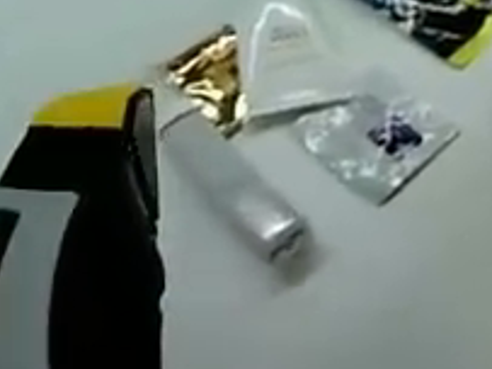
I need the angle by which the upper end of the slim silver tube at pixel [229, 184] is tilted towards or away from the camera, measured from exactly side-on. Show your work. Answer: Ends: upper [170, 114]; lower [294, 248]
Axis, lower to upper (right, down, forward): [-0.61, -0.66, 0.44]
Result: away from the camera by 28°
